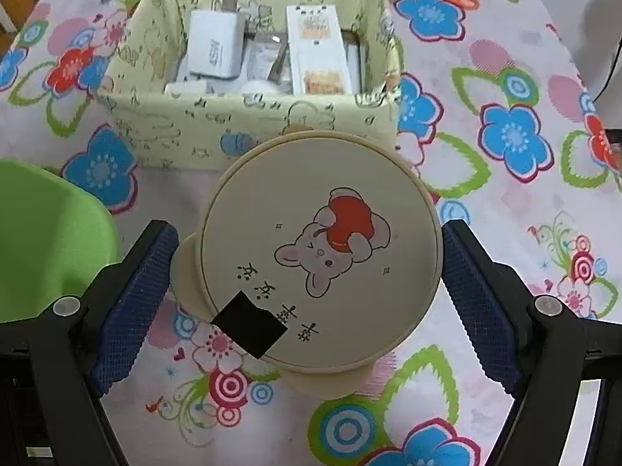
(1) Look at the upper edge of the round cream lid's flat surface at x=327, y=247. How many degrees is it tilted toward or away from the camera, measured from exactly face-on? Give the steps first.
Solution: Normal (right, down, forward): [0.01, -0.06, -1.00]
Result: 1 deg away.
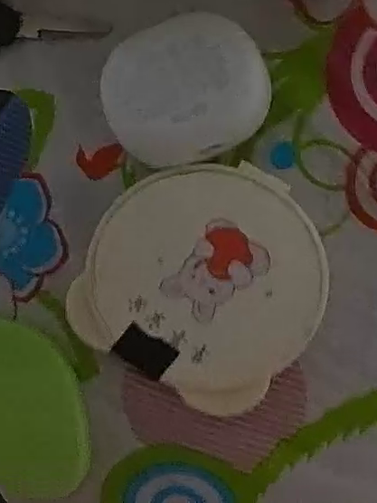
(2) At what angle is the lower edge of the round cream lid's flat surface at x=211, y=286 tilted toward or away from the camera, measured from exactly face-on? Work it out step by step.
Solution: Normal (right, down, forward): [-0.19, 0.04, -0.98]
Result: 6 deg away.
